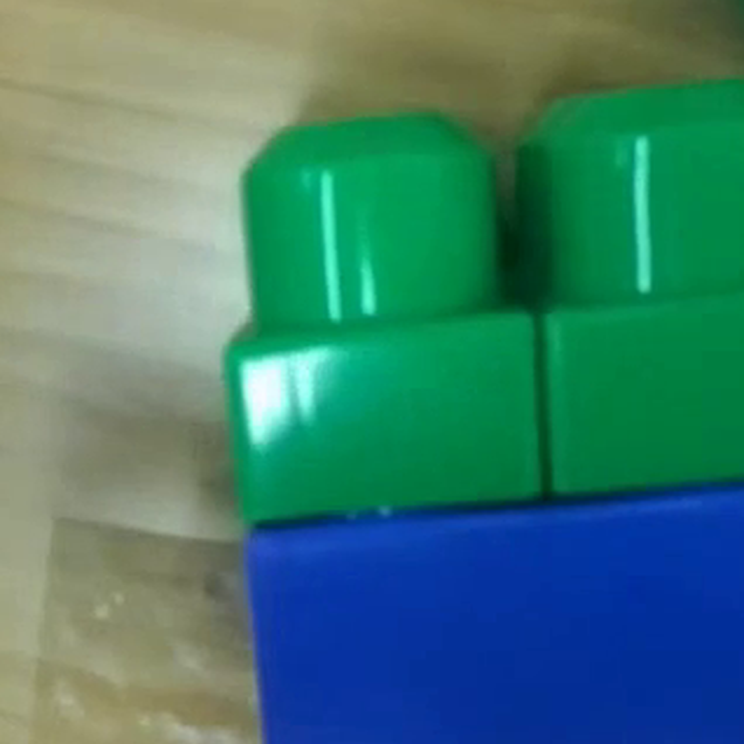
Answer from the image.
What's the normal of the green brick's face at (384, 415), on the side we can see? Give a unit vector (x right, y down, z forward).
(-0.03, 0.16, -0.99)

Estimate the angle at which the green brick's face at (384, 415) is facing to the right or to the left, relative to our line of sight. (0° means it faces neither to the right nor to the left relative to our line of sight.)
1 degree to the left.

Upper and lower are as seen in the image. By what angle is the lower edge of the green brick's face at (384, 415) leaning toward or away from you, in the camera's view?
10 degrees away from me.

